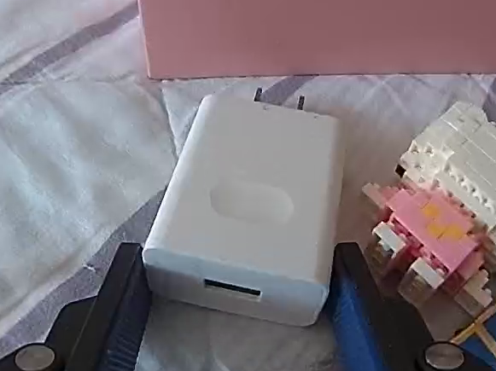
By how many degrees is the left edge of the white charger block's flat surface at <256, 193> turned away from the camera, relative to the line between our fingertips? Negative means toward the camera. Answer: -1
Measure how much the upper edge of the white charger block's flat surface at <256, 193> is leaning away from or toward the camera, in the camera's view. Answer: away from the camera by 35 degrees
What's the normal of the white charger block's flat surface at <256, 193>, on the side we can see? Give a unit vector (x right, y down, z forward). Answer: x=0.05, y=-0.59, z=-0.81
